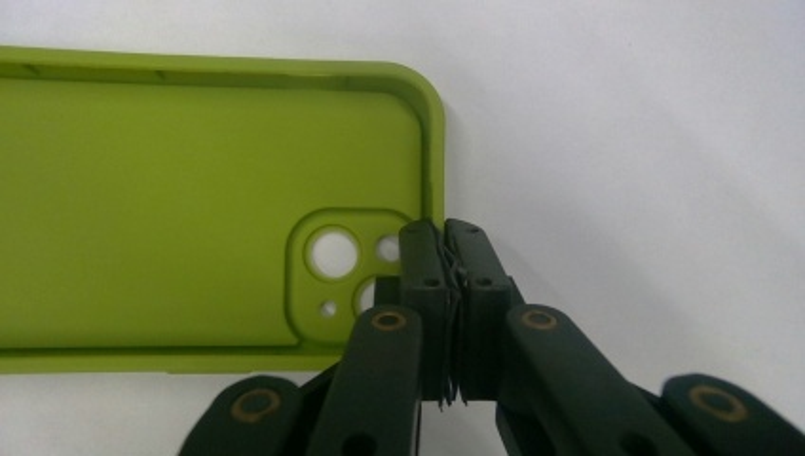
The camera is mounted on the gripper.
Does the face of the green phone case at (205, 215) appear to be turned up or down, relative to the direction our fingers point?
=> Up
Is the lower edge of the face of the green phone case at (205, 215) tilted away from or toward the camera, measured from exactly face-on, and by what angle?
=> 3° toward
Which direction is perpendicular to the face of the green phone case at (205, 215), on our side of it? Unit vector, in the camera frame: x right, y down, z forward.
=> (0.08, -0.03, -1.00)
